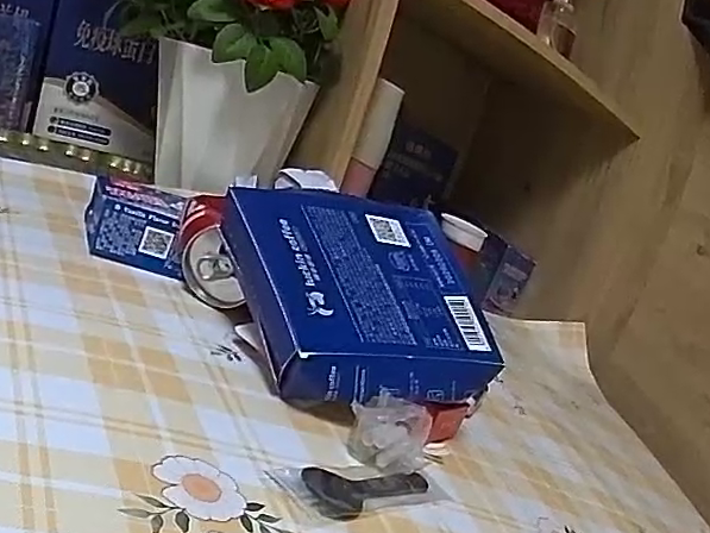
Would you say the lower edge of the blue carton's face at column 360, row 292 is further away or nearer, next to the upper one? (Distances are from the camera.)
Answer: Nearer
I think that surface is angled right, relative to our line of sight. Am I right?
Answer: Yep
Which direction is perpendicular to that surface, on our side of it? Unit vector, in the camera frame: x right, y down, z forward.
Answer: (0.48, -0.64, -0.59)
